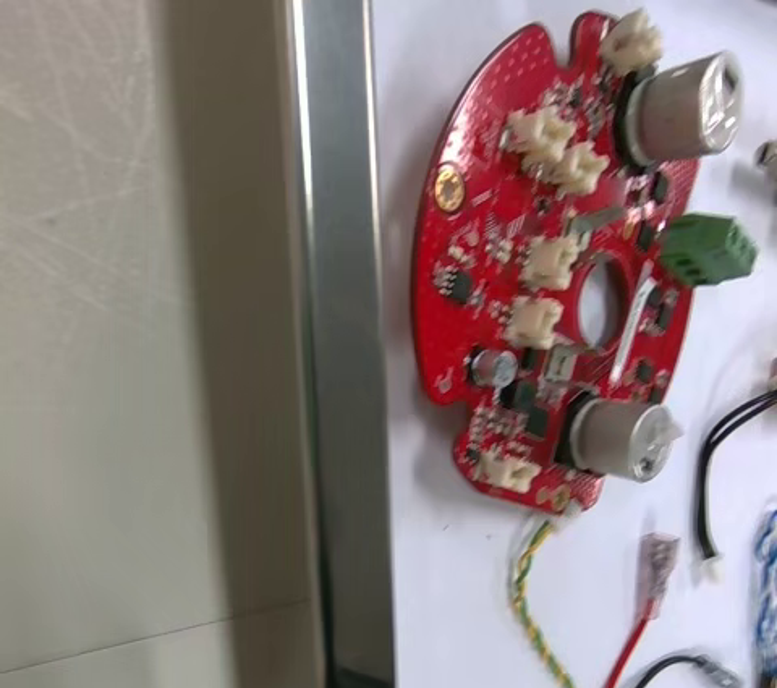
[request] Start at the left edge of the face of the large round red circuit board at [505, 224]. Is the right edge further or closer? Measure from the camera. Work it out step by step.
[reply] Normal (right, down, forward): (0.61, 0.01, -0.79)
Result: further
